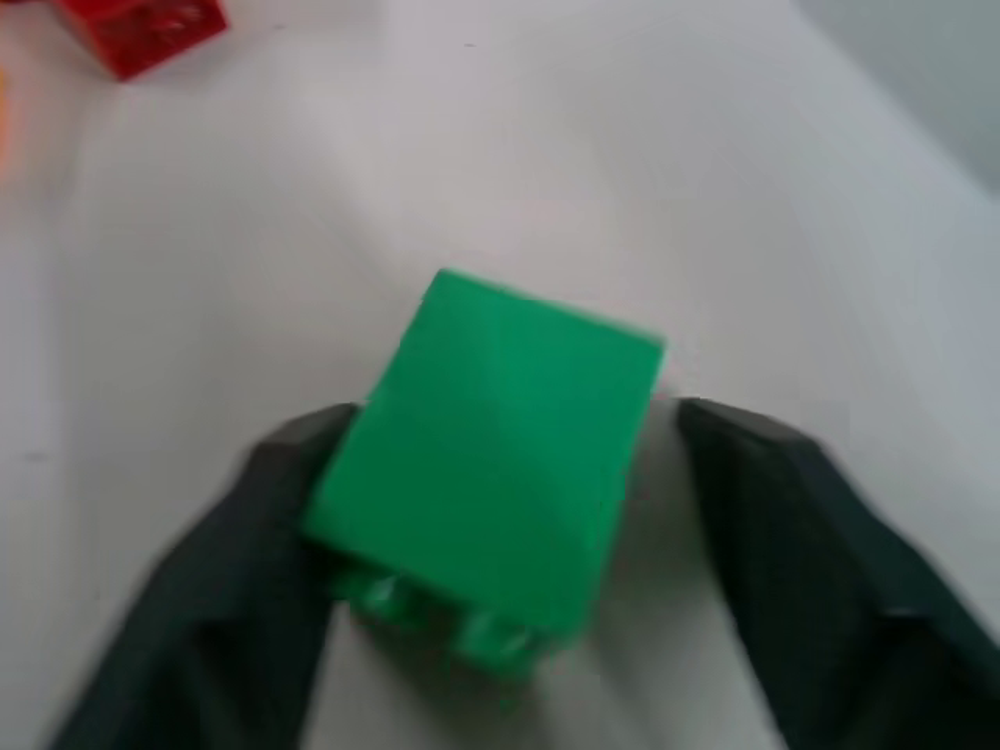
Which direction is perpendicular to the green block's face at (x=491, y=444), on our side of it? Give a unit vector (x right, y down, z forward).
x=0.03, y=-0.54, z=-0.84
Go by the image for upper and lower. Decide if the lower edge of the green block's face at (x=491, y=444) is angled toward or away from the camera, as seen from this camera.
toward
